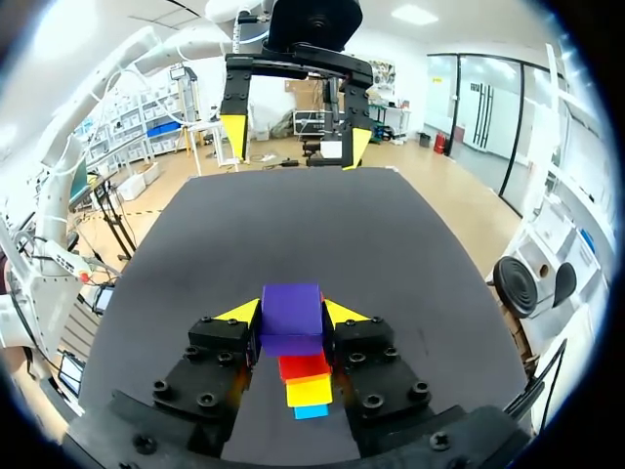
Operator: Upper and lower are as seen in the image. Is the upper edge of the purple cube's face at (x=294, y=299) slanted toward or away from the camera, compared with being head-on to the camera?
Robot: Away from the camera.
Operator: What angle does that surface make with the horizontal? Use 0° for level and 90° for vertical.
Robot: 6°.
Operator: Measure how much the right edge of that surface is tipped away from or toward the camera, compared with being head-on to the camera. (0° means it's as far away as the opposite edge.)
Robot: Toward the camera by 4°.
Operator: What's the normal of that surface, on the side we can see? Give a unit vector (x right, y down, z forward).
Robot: [0.00, -0.83, -0.56]
